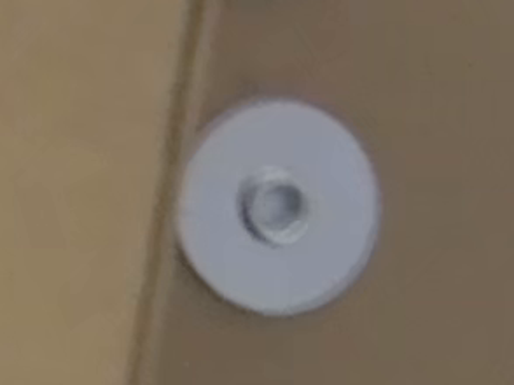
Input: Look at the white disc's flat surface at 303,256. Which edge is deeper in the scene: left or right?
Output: right
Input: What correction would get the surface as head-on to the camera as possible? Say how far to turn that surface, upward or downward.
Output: turn it 2° down
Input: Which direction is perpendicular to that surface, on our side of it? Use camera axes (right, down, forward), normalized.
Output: (0.35, -0.07, -0.93)
